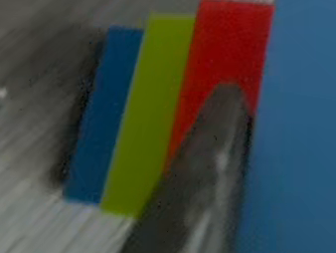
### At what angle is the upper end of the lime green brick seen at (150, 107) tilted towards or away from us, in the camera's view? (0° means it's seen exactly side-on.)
Towards by 12 degrees.

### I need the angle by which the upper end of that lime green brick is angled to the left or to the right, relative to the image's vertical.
Right by 13 degrees.

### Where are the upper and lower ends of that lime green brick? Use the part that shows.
(173, 11) and (124, 215)

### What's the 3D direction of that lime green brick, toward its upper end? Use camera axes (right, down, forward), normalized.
[0.21, -0.95, -0.22]

